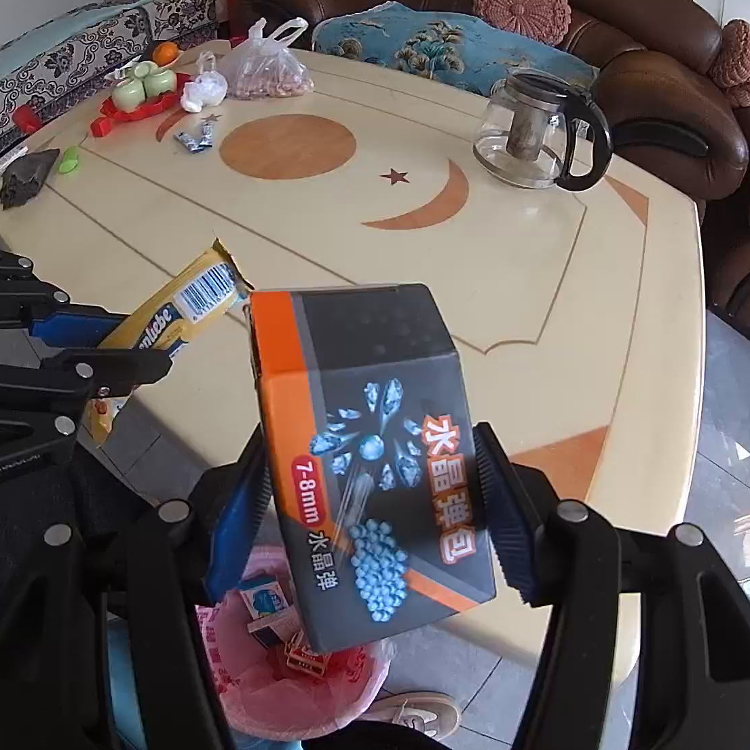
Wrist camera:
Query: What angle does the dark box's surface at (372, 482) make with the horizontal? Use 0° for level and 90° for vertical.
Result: 25 degrees
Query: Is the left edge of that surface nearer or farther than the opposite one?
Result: nearer
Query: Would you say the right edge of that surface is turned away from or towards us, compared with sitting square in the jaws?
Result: away
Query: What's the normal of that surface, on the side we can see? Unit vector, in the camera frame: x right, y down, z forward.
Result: (0.32, -0.13, -0.94)
